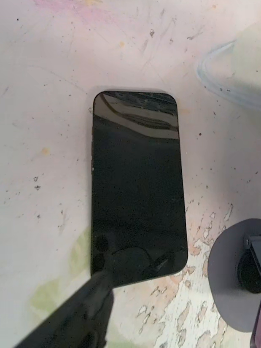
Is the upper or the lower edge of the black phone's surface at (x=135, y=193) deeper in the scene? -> the upper edge
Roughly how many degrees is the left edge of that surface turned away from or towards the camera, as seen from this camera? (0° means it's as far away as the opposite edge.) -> towards the camera by 4 degrees
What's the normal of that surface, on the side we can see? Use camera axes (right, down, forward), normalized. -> (0.05, -0.20, -0.98)
